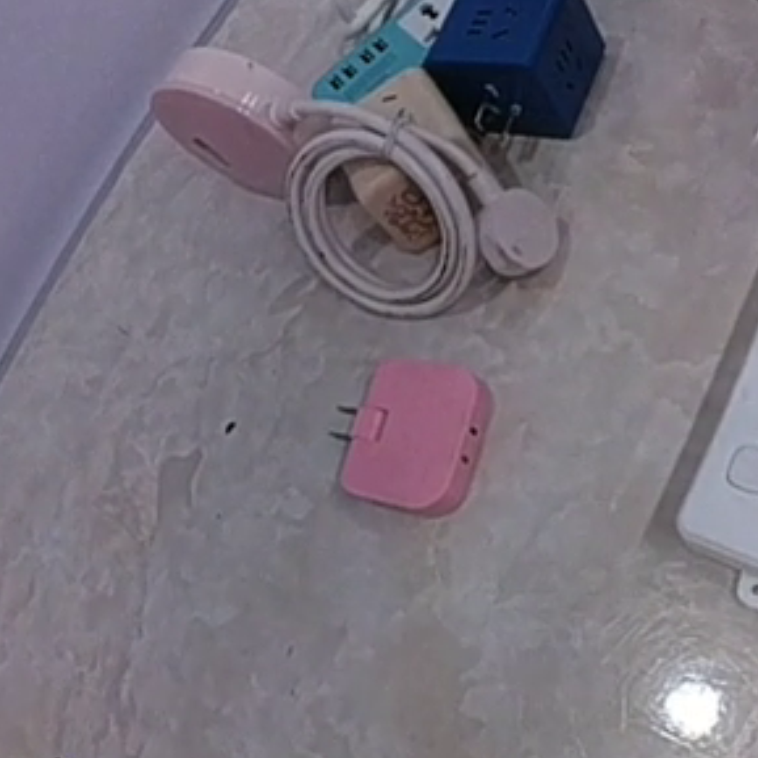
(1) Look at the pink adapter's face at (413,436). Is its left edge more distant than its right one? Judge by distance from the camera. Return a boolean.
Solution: True
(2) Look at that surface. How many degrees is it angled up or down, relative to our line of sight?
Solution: 21 degrees up
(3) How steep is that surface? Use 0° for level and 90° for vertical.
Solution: 1 degree
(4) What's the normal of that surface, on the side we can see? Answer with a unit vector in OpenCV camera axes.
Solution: x=-0.47, y=-0.37, z=-0.80
